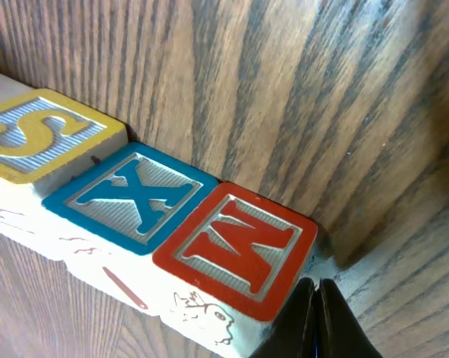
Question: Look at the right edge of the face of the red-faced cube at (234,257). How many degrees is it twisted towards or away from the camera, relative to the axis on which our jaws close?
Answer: away by 12 degrees

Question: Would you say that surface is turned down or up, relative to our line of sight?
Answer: up

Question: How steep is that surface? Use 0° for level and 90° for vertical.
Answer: 83 degrees

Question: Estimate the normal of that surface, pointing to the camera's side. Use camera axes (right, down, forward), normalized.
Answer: [0.00, -0.64, -0.77]

